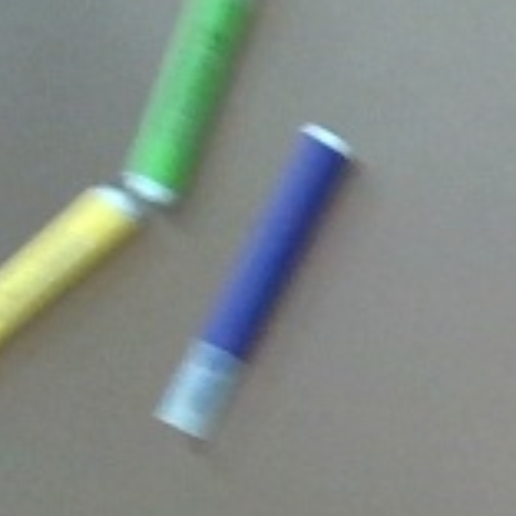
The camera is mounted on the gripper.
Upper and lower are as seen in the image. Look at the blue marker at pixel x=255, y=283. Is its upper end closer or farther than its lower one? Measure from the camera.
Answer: Farther
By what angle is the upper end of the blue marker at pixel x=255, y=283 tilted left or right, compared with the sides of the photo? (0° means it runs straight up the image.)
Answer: 28° right
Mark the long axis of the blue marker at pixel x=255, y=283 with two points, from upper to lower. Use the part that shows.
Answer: x=333, y=134 and x=178, y=430
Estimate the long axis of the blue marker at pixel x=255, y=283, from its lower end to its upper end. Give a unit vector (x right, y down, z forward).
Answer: x=0.48, y=-0.86, z=0.17
